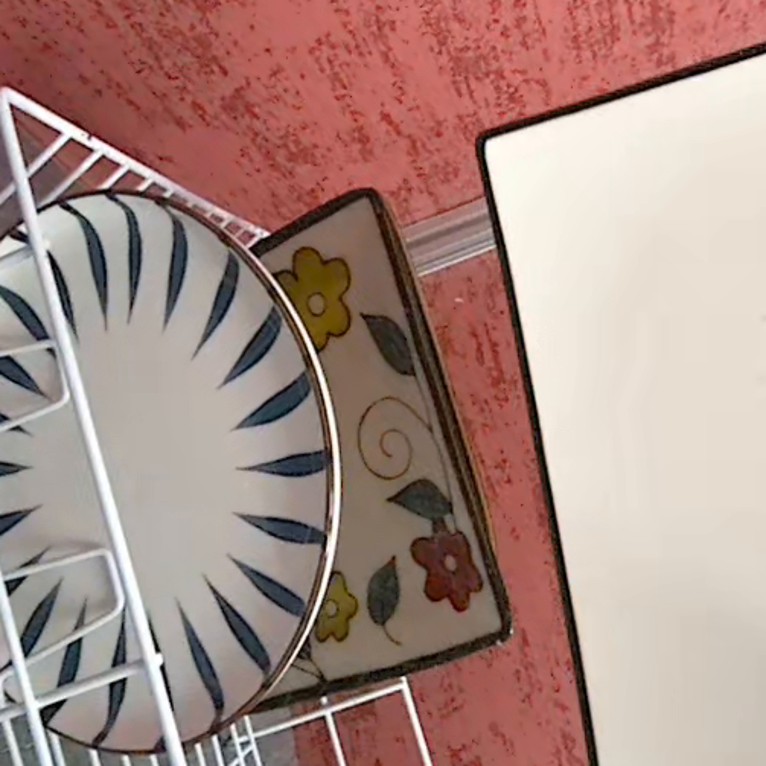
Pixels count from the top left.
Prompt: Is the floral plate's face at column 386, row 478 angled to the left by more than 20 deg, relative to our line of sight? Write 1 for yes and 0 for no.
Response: 1

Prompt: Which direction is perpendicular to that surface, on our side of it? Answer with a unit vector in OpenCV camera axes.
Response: x=-0.54, y=0.05, z=-0.84

